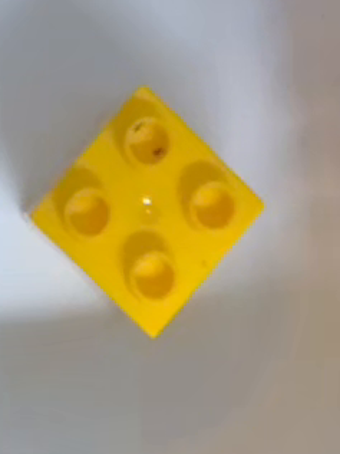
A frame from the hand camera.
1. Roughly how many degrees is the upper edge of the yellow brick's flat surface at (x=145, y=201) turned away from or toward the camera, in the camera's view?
Away from the camera by 3 degrees.
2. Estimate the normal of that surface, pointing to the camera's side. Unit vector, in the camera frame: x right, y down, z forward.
[0.04, -0.03, -1.00]
